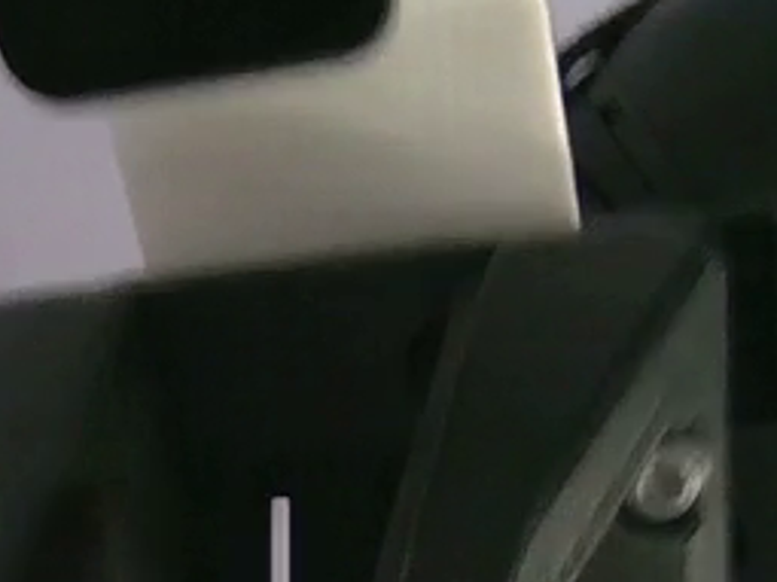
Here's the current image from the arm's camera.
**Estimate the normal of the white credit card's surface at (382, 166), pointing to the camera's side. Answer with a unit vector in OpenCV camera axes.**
[-0.09, 0.45, -0.89]

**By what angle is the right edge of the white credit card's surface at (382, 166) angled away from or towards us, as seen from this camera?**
6° towards

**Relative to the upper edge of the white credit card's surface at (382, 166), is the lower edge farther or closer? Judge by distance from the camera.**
farther

